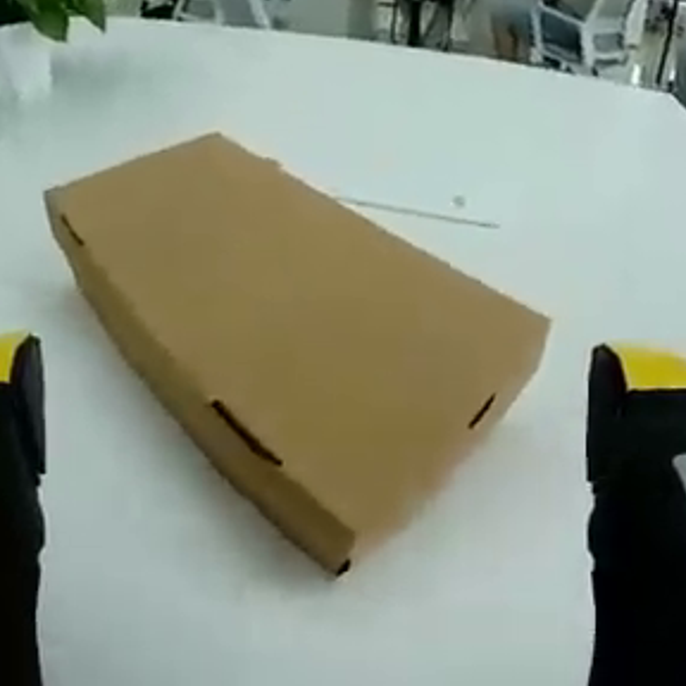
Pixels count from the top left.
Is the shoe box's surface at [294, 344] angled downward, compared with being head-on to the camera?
no
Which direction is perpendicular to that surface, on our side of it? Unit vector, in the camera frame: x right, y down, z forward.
[0.09, -0.66, -0.74]
